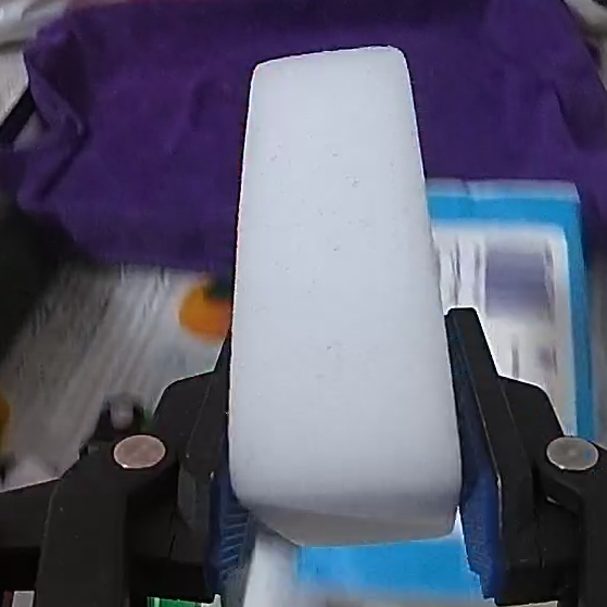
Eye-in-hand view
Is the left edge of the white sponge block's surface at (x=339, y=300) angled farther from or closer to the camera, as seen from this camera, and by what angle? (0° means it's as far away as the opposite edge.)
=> Farther from the camera by 5°
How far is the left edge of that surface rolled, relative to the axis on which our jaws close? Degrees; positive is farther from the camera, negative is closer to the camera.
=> 4
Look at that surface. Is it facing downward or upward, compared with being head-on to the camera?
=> Upward
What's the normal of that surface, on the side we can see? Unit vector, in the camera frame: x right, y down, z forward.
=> (-0.13, -0.44, -0.89)
